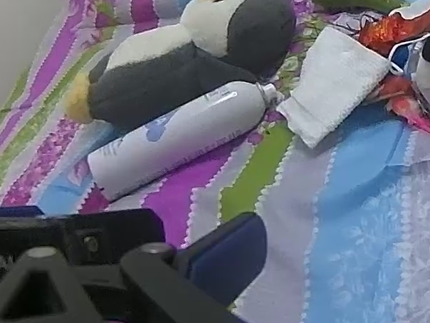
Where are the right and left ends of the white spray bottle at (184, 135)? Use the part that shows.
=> (277, 88) and (93, 183)
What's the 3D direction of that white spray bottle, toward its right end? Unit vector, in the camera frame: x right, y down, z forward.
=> x=0.89, y=-0.46, z=0.01
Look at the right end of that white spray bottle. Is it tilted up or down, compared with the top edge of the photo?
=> up
